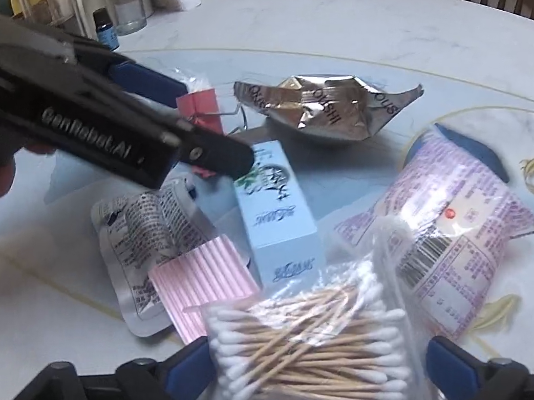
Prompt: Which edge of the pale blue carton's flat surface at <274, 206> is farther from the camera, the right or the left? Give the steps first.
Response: Normal (right, down, forward): [-0.13, -0.67, -0.73]
Result: The left edge

